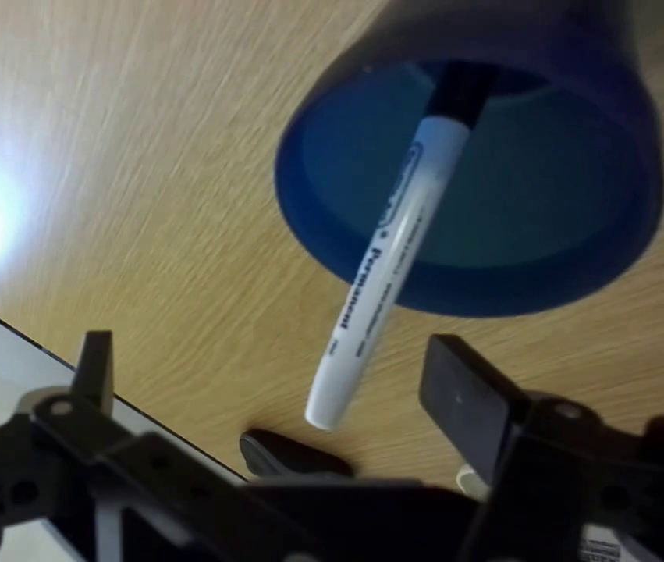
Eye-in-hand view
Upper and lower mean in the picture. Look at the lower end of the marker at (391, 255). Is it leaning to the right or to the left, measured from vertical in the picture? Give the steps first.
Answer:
Ends: lower (317, 427); upper (475, 61)
Result: left
